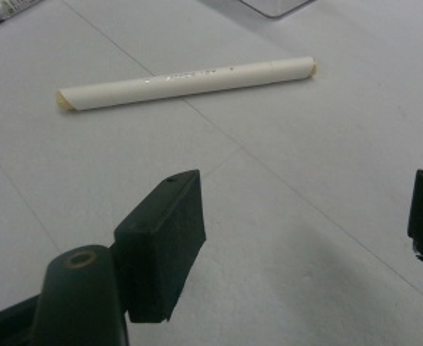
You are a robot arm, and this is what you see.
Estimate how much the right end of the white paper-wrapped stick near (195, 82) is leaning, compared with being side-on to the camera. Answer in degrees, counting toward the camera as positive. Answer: 3
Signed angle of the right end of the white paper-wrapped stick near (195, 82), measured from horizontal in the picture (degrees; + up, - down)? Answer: 8
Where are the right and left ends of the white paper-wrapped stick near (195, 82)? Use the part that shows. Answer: (314, 66) and (57, 102)
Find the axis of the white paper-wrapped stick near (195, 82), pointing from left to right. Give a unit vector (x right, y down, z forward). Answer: [0.98, -0.18, -0.05]
